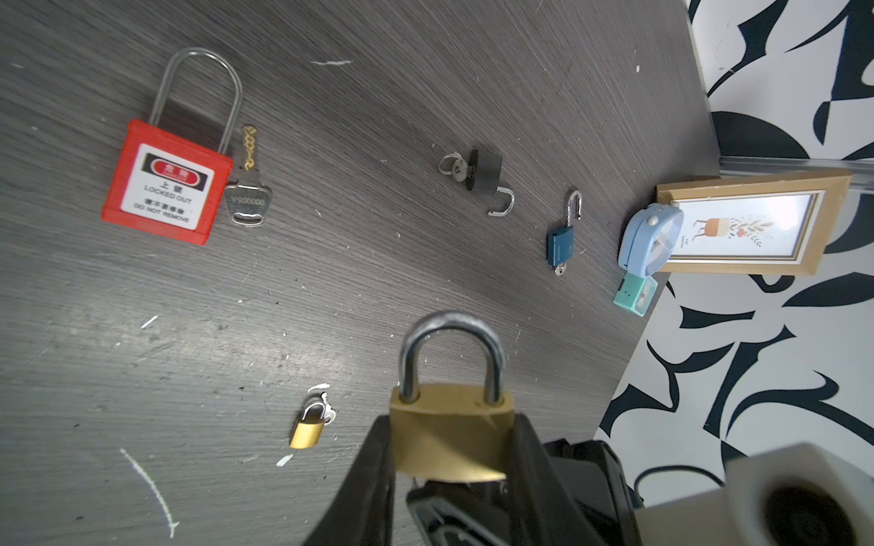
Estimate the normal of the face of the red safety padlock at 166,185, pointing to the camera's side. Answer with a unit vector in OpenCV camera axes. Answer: (0.53, 0.32, -0.79)
